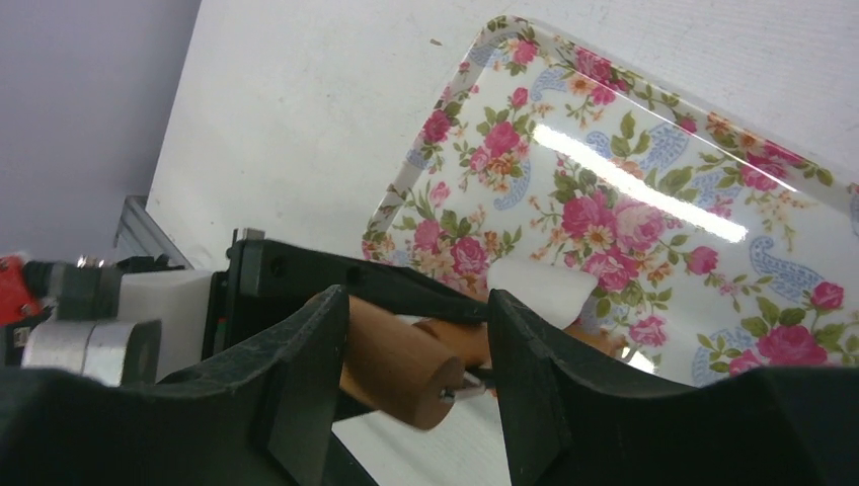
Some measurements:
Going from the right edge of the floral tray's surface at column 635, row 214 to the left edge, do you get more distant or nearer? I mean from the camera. More distant.
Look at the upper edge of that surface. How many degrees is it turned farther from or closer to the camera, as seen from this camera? Farther by 5°.
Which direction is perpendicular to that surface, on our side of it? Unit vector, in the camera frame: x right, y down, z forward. [-0.56, -0.04, -0.83]
